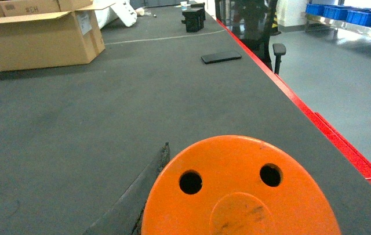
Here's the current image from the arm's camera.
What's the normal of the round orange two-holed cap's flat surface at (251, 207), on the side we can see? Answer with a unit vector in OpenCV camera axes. (-0.11, -0.43, -0.90)
